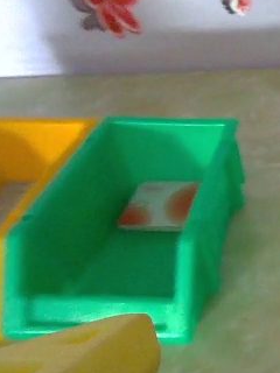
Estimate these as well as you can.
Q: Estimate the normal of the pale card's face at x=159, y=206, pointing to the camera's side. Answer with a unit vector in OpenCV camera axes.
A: [-0.32, -0.69, -0.65]
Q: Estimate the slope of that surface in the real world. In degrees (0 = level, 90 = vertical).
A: 4 deg.
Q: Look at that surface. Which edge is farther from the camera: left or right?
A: The left edge.
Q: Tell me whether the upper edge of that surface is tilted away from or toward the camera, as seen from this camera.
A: Away from the camera.
